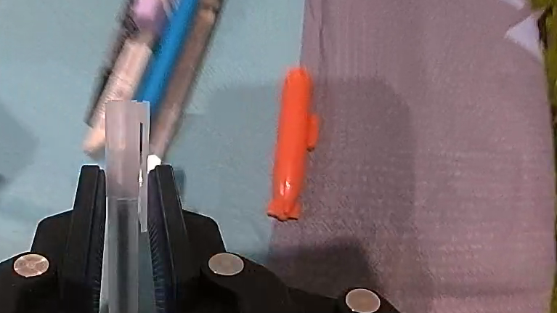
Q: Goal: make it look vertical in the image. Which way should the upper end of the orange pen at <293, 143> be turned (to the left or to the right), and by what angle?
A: turn it 6 degrees left
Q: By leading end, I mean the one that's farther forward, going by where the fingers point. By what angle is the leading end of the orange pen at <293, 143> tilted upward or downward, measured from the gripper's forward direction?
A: 48 degrees up
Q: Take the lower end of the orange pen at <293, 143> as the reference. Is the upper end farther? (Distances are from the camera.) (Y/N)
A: Y
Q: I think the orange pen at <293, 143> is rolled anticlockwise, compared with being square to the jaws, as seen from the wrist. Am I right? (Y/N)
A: N
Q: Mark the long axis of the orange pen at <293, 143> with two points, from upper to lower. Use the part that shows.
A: <300, 65> and <283, 221>
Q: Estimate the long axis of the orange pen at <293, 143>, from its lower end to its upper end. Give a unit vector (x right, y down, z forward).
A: (0.11, -0.95, 0.31)
